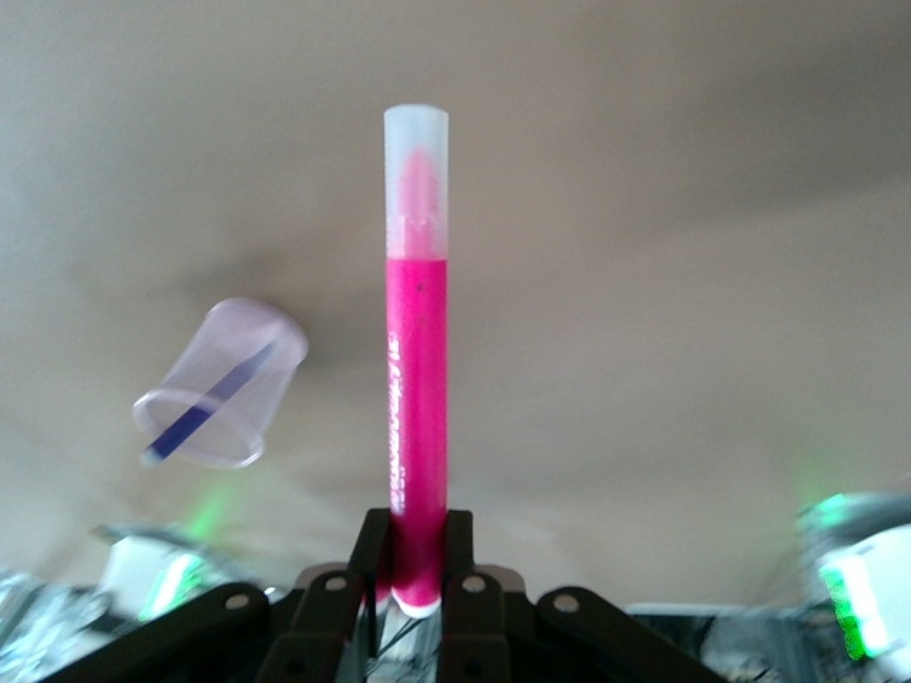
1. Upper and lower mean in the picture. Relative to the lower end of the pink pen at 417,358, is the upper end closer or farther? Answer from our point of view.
closer
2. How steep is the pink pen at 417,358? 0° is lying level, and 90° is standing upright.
38 degrees
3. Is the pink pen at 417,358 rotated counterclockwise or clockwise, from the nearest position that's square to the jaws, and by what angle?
1 degree clockwise
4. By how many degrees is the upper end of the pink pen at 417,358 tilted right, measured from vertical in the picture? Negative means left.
0
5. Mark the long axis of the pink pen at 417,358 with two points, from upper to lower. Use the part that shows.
415,105 and 419,616
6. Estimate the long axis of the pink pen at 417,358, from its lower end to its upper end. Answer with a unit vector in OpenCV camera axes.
x=0.00, y=-0.99, z=-0.13
